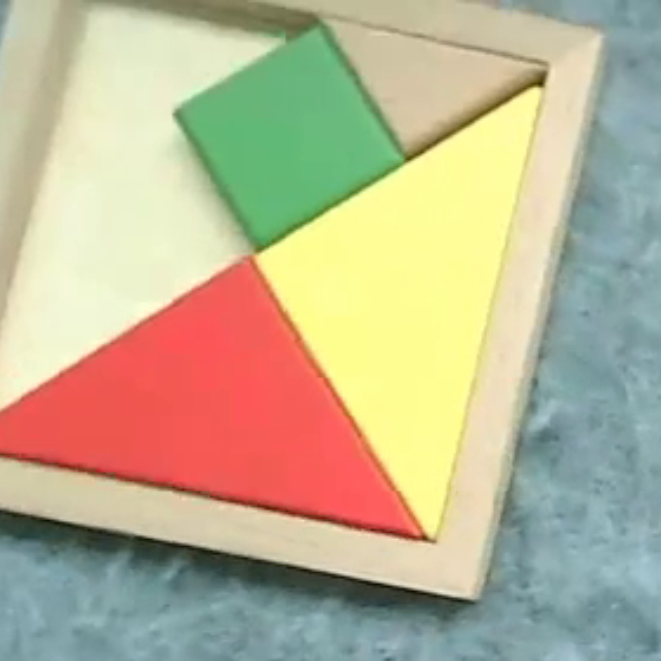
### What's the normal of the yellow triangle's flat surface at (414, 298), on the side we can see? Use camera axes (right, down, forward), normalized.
x=-0.32, y=-0.27, z=-0.91

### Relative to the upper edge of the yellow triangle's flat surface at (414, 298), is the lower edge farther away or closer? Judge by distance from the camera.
closer

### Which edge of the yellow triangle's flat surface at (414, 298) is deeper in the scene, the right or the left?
left

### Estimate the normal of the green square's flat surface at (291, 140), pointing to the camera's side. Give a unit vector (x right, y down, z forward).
x=-0.33, y=-0.27, z=-0.90

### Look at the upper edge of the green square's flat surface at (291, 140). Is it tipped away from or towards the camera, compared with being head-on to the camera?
away

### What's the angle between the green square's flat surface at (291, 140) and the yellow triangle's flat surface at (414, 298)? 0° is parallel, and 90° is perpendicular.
1 deg

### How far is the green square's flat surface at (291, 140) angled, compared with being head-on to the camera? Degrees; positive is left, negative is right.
22

